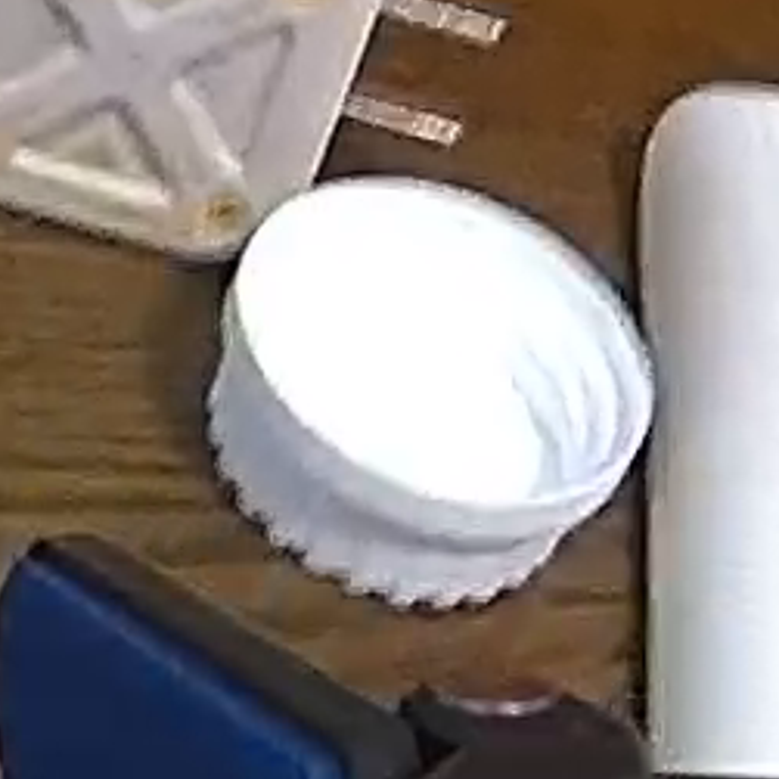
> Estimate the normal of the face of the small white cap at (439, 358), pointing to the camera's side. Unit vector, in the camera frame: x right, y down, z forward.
(0.40, -0.62, -0.67)
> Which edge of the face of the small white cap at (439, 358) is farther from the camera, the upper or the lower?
Upper.
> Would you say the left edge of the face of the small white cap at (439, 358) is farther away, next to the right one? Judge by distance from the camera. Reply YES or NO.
NO
